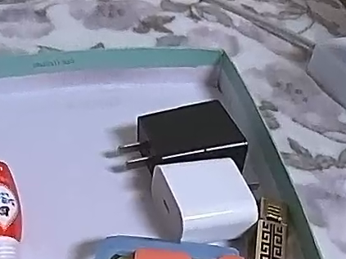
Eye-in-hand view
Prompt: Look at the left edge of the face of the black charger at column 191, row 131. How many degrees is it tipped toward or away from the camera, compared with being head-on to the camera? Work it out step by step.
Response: Normal (right, down, forward): [0.02, -0.72, -0.69]
Result: 4 deg toward the camera

